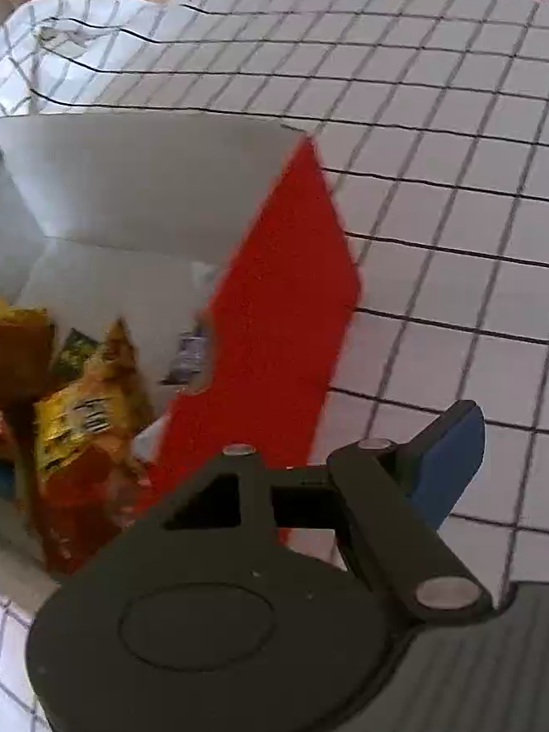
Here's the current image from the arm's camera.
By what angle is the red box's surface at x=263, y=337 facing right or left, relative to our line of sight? 58 degrees right
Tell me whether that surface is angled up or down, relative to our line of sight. down
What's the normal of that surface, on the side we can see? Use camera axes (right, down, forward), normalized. [0.85, 0.16, -0.50]
